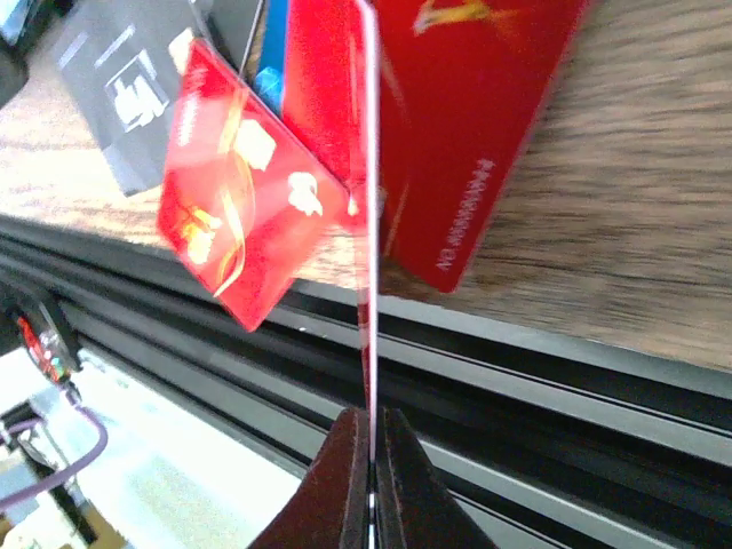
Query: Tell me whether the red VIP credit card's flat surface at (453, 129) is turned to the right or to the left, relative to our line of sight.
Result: left
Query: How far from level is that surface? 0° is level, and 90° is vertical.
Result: 4°
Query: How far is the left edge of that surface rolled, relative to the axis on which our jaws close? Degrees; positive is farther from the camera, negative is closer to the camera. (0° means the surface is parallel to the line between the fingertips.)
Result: 31
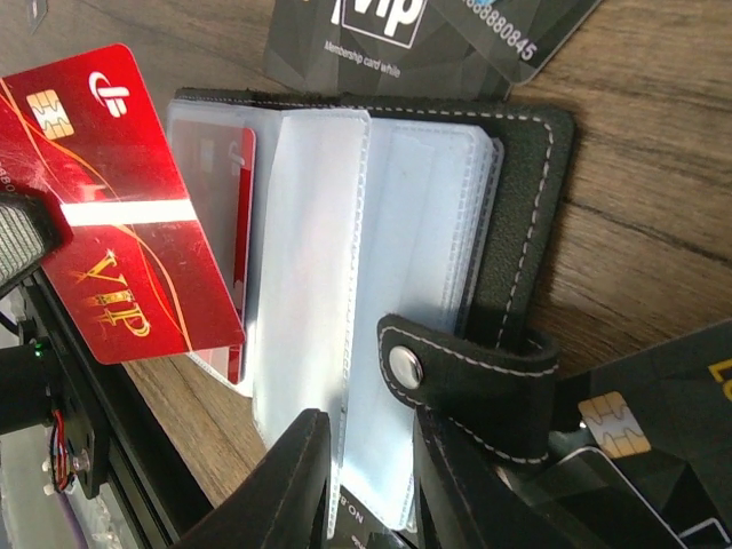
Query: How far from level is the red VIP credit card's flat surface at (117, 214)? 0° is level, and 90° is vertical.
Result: 44°
